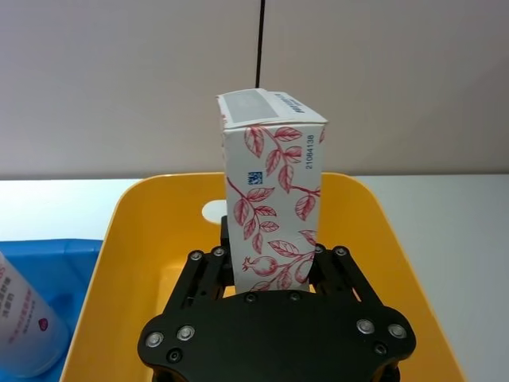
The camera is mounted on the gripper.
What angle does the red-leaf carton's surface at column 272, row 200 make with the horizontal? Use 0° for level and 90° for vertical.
74°
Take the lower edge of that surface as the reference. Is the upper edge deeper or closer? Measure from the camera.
closer
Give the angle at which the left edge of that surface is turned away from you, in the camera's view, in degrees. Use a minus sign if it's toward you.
-6
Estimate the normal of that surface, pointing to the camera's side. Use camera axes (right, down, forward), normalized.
(0.04, 0.50, -0.87)
